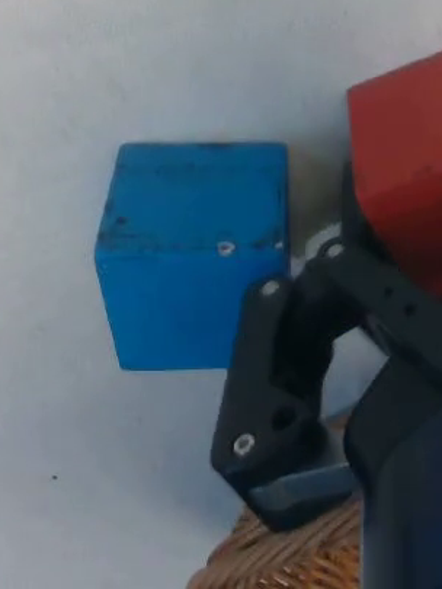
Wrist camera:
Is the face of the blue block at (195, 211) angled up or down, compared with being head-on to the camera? up
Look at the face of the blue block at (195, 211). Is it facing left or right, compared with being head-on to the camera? left
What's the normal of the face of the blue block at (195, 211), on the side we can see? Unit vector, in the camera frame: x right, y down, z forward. x=-0.11, y=-0.68, z=-0.73
